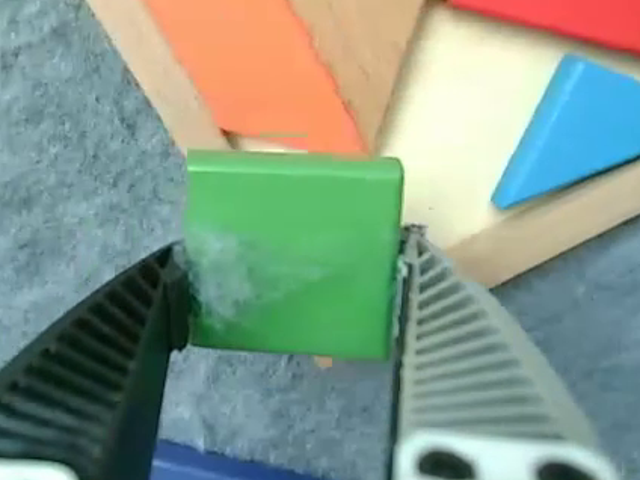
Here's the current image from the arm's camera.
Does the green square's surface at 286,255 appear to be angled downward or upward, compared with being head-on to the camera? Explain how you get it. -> Normal (right, down, forward): (0.00, 0.24, -0.97)
Result: Down.
